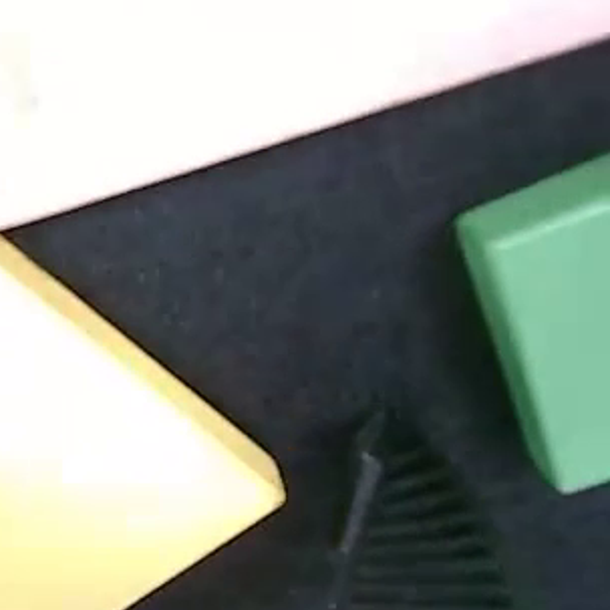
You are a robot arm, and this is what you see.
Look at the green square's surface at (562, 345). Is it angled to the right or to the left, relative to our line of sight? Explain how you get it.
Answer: Normal (right, down, forward): [0.20, 0.46, -0.87]
Result: To the right.
